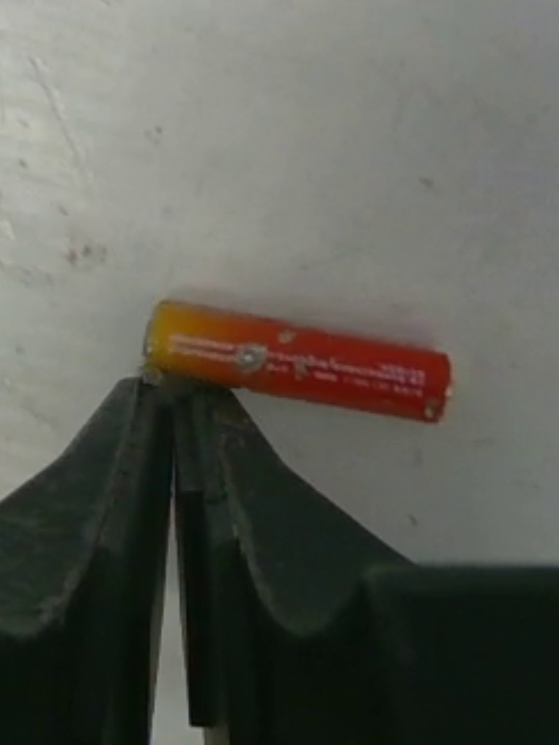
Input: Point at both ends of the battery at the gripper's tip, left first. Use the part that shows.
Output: 148,331 and 449,393
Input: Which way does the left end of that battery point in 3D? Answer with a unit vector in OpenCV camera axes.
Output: x=-0.98, y=-0.20, z=-0.02
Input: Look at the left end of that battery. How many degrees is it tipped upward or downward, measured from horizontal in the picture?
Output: 12° up
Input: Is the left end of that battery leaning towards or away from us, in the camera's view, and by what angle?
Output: 2° towards
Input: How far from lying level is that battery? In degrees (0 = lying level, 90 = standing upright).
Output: 2°
